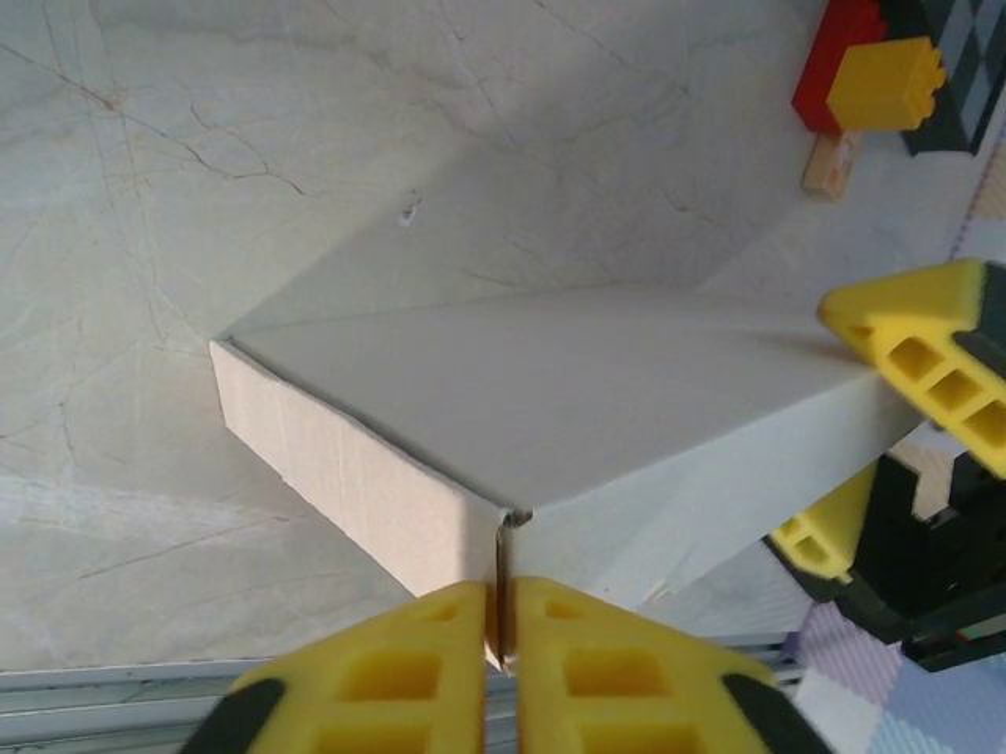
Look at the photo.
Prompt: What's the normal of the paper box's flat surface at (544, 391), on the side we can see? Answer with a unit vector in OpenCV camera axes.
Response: (0.02, -0.95, -0.32)

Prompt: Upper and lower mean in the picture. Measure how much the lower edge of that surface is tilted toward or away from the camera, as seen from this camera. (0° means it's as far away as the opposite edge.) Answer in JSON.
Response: {"direction": "toward", "degrees": 70}

